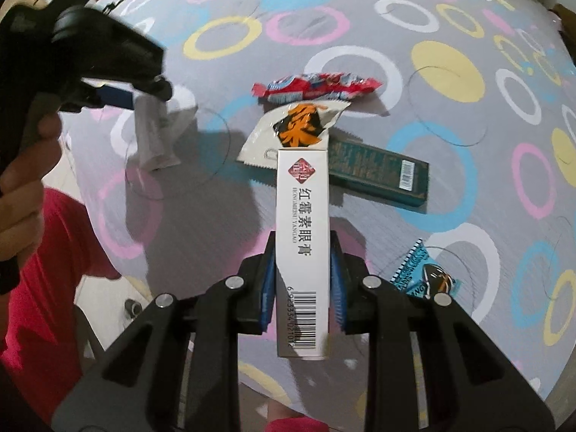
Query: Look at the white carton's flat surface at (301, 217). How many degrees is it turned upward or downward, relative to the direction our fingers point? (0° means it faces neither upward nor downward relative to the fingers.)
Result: Up by 29°
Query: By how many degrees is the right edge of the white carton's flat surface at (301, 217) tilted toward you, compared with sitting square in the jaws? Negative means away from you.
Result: -2
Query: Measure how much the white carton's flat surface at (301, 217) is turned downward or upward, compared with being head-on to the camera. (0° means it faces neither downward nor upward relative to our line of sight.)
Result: Up by 5°
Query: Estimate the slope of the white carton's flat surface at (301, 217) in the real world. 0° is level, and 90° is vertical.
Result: 5°
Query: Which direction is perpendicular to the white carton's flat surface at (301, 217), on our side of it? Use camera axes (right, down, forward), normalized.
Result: x=-0.03, y=-0.10, z=-0.99
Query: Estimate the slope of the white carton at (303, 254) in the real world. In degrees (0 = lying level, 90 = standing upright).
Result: 6°
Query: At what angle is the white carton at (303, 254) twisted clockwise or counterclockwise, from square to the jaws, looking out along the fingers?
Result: CW by 1°
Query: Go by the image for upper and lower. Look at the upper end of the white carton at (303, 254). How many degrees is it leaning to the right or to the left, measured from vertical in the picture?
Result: Right by 1°
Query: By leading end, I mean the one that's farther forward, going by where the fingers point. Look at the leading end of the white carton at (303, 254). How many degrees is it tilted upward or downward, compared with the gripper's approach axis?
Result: Up by 63°
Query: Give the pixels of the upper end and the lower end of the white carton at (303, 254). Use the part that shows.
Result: (305, 147) and (300, 359)
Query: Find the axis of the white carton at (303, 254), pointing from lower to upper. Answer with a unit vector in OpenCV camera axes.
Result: x=0.03, y=-1.00, z=0.07
